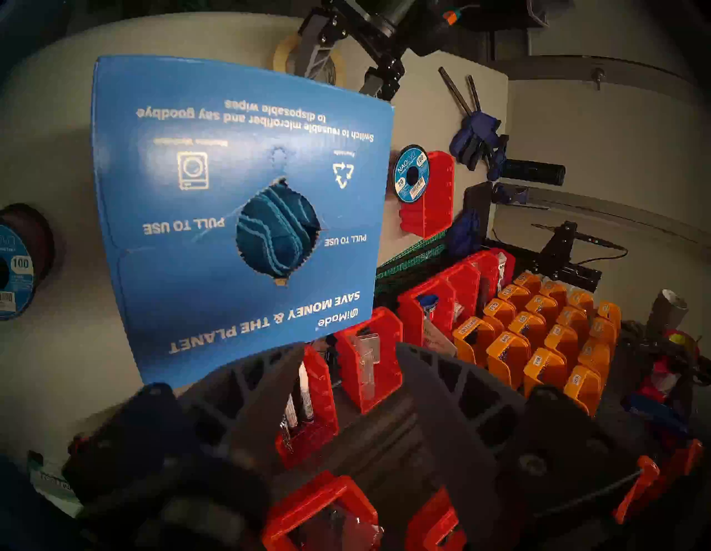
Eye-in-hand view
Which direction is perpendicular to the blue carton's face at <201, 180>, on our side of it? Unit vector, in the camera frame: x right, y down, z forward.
x=0.64, y=0.33, z=-0.70
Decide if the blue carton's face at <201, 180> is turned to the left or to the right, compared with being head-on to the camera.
Right
